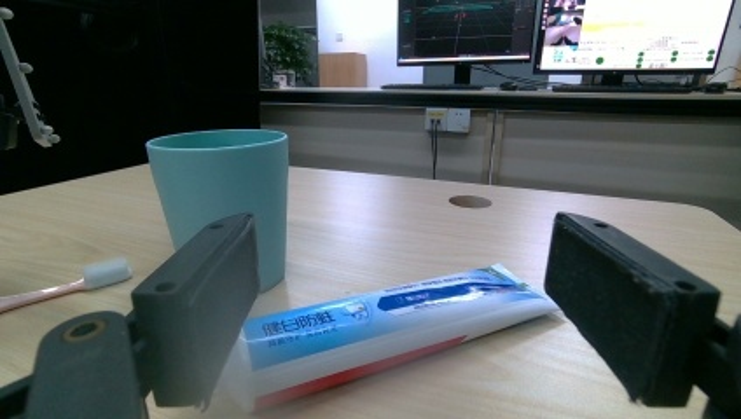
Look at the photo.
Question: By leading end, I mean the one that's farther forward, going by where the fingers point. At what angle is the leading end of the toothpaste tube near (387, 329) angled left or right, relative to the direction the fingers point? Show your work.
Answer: Ends: right (546, 280); left (221, 378)
Axis, left to right (right, down, forward): x=0.87, y=-0.10, z=0.49
Fingers: x=-0.01, y=-0.31, z=0.95
Result: 60 deg right.

